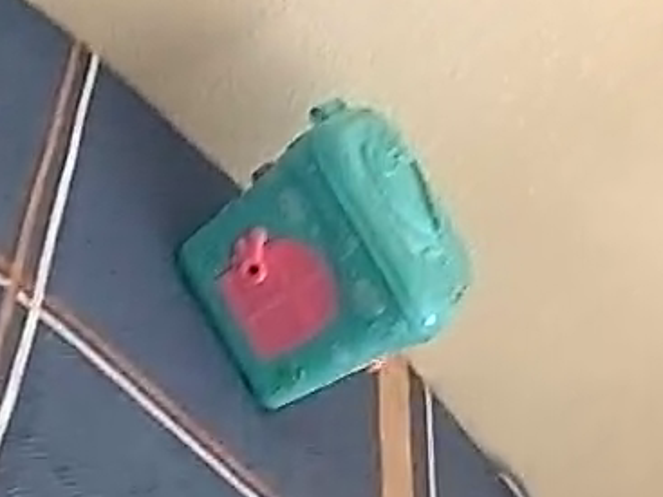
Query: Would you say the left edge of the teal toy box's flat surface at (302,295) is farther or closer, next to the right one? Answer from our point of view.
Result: Farther.
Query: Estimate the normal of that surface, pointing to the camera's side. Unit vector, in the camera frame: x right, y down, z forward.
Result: x=-0.32, y=0.28, z=-0.91
